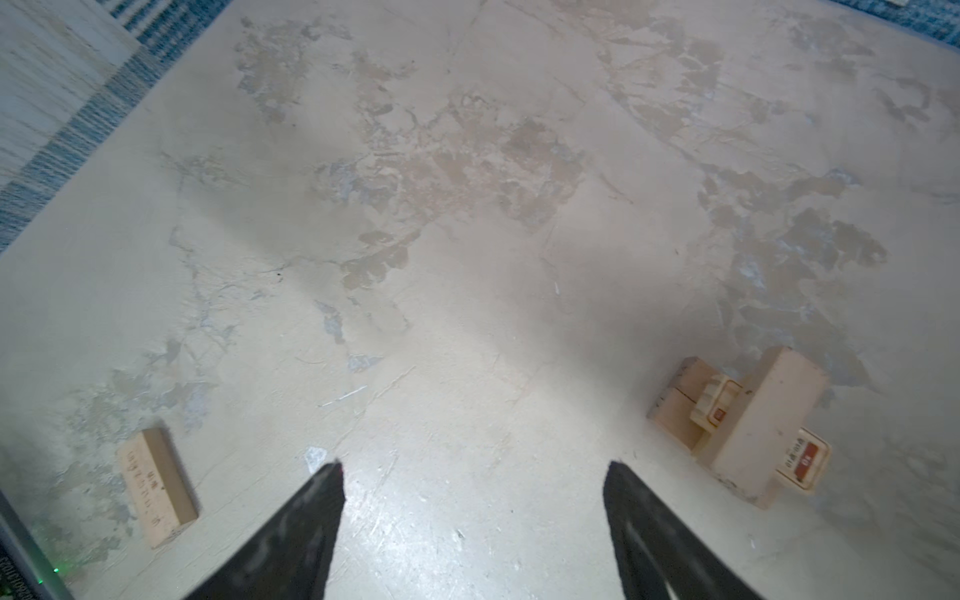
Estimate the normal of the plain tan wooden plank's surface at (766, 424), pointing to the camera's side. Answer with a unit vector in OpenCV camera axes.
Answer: x=-0.11, y=-0.26, z=-0.96
